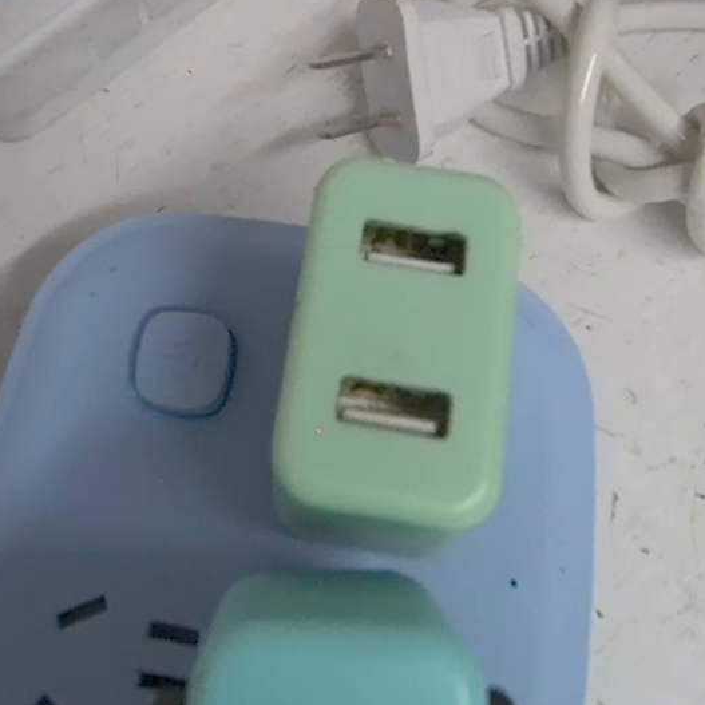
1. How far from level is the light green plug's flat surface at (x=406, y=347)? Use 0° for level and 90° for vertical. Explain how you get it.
Normal (right, down, forward): x=0.04, y=-0.23, z=-0.97
Up: x=0.04, y=-0.24, z=-0.97
Result: 1°
